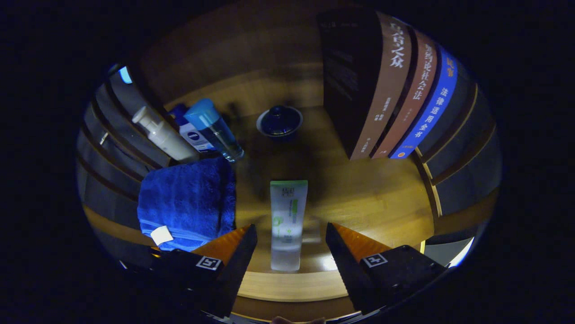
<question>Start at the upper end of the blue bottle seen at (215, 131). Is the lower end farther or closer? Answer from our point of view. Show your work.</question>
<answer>Ends: lower (239, 159); upper (194, 104)
Axis, upper to lower (right, down, forward): [0.12, 0.47, 0.87]
Result: farther</answer>
